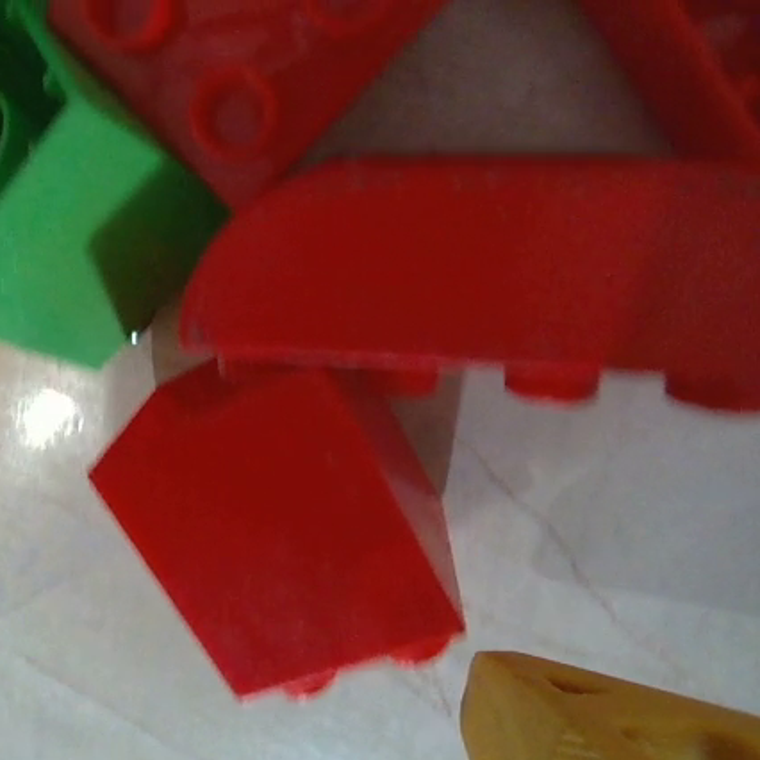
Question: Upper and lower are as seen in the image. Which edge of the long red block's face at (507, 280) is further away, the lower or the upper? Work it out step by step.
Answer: Normal (right, down, forward): x=0.02, y=0.30, z=-0.95
Result: lower

